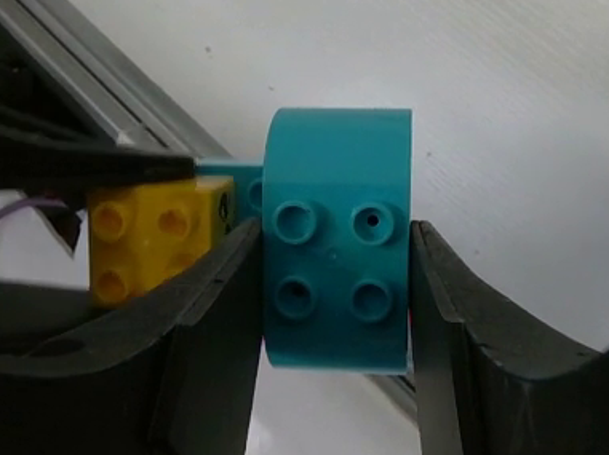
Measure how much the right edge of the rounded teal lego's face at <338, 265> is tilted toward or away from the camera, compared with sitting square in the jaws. 4 deg toward
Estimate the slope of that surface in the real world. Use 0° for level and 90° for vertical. 24 deg
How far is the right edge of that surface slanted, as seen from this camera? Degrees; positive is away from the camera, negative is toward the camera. -7
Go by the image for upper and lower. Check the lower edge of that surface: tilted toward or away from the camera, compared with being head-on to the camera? away
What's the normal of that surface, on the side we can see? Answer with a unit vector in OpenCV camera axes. (-0.17, 0.23, -0.96)
